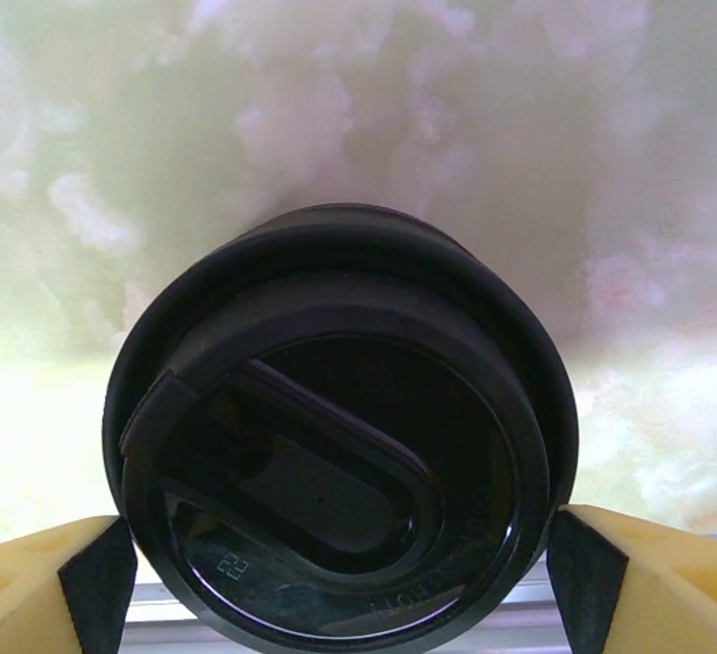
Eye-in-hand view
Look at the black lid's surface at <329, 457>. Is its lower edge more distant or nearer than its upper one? More distant
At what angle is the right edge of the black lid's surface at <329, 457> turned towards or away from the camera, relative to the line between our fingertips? 1 degree away
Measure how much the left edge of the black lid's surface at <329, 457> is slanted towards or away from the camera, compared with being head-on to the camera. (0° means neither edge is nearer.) 0 degrees
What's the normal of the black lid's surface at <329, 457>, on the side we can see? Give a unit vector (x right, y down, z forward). (0.06, 0.32, -0.94)
